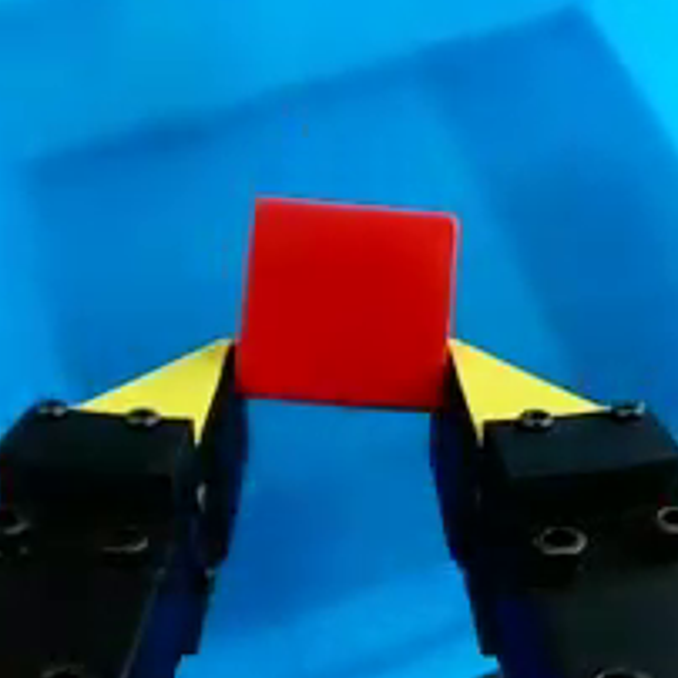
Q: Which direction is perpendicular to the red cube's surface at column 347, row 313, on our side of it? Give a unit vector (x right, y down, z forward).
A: x=-0.04, y=0.10, z=-0.99
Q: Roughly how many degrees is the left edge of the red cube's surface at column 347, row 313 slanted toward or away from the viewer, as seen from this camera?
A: Away by 2 deg
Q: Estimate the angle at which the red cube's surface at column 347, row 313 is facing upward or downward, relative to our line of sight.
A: Down by 4 deg
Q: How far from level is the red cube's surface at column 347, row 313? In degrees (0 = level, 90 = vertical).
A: 19 deg
